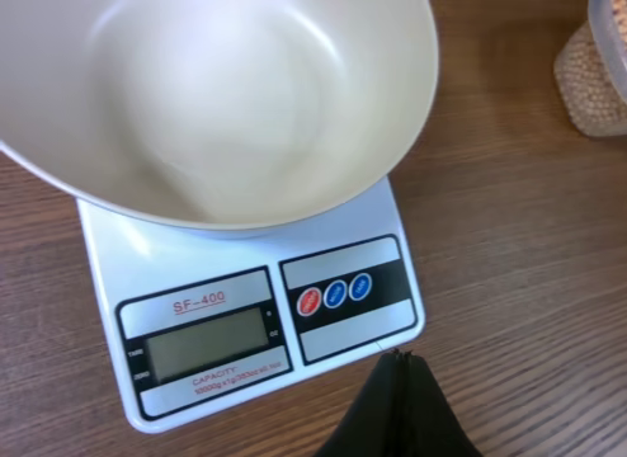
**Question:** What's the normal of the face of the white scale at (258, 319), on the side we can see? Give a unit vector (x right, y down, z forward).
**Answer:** x=0.18, y=-0.12, z=-0.98

